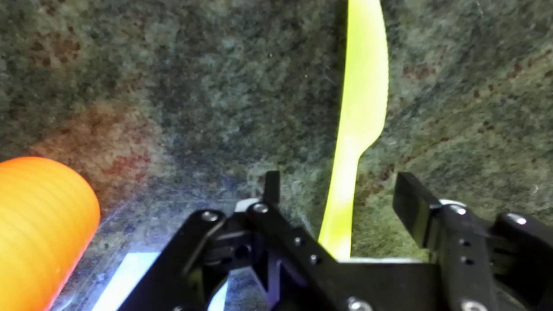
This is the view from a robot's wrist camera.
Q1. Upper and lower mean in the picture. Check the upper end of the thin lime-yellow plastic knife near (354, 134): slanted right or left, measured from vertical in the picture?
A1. right

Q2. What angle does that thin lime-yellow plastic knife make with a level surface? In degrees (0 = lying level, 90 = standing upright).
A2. 0 degrees

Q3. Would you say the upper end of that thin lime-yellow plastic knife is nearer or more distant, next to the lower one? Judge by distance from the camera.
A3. nearer

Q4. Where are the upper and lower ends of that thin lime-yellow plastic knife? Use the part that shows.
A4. (379, 0) and (331, 257)

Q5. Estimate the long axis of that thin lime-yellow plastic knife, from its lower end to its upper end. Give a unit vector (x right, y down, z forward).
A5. [0.08, -0.93, -0.37]

